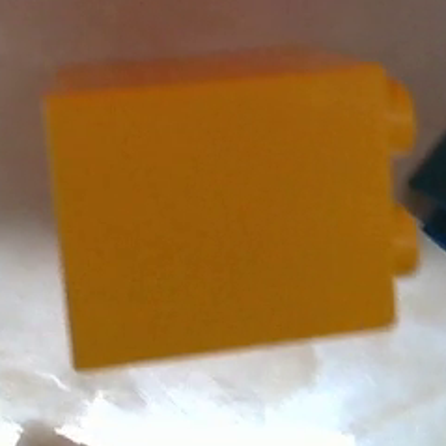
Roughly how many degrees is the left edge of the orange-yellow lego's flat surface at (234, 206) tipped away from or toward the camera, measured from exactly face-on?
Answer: 11 degrees toward
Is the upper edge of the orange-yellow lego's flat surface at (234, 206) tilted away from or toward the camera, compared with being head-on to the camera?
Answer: toward
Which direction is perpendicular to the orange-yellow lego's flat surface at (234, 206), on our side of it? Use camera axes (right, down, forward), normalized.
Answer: x=0.18, y=0.28, z=-0.94
